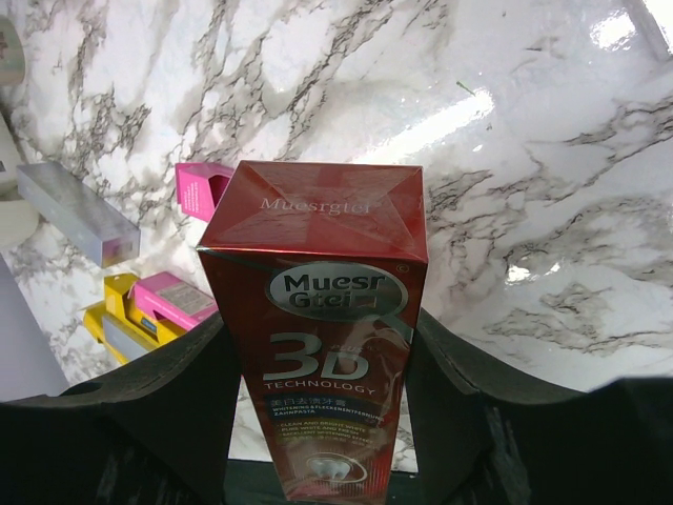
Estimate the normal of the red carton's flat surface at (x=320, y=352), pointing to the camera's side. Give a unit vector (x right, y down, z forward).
(-0.09, 0.67, -0.74)
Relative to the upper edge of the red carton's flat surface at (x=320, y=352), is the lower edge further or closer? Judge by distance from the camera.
further
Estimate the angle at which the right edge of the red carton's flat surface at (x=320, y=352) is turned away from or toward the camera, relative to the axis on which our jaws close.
toward the camera by 5°
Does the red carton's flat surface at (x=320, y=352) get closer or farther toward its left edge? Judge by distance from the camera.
farther
